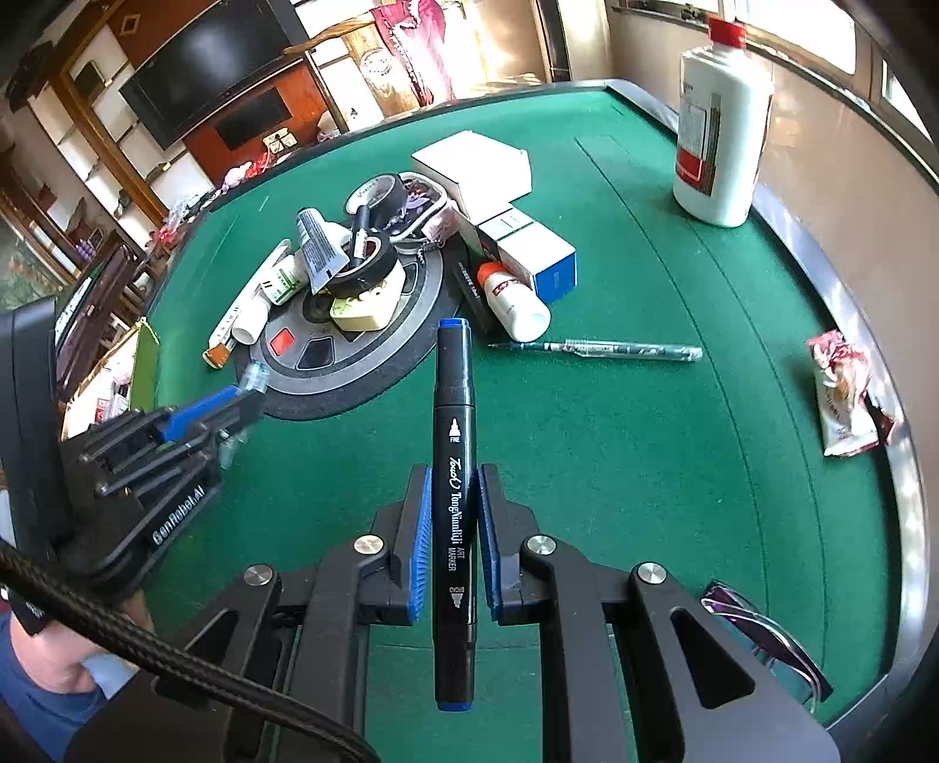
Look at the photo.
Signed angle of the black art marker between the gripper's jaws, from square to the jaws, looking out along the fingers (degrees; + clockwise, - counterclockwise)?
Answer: 0
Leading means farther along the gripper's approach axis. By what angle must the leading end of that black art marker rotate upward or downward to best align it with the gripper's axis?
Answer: Turn it down by 56 degrees
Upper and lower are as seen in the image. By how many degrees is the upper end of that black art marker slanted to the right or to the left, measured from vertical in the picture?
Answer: 0 degrees
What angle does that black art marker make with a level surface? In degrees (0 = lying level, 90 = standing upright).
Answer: 8 degrees
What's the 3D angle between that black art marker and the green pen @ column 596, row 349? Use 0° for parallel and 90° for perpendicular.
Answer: 81 degrees
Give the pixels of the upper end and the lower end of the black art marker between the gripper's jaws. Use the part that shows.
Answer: column 454, row 318 and column 454, row 711
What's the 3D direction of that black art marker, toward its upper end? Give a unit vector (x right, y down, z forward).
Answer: [-0.02, -0.93, 0.36]
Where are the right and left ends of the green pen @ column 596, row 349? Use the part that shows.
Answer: column 703, row 356 and column 488, row 345
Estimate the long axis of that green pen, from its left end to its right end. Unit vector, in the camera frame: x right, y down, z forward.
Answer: [0.96, 0.05, -0.28]
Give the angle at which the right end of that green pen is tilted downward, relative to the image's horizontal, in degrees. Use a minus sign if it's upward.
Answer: 3
